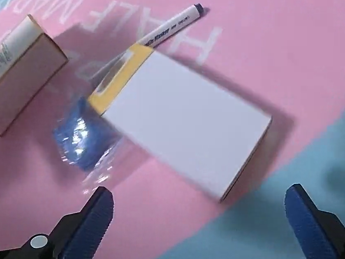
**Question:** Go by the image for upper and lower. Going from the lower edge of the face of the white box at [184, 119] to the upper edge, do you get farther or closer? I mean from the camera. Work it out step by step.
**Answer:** Normal (right, down, forward): (-0.21, -0.29, -0.93)
Result: farther

